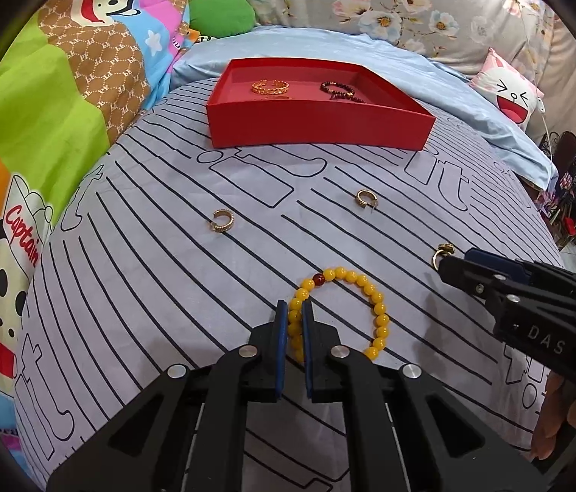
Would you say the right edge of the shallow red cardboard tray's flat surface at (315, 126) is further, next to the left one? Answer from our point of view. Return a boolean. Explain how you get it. Normal (right, down, forward): x=0.12, y=0.85, z=-0.51
Result: true
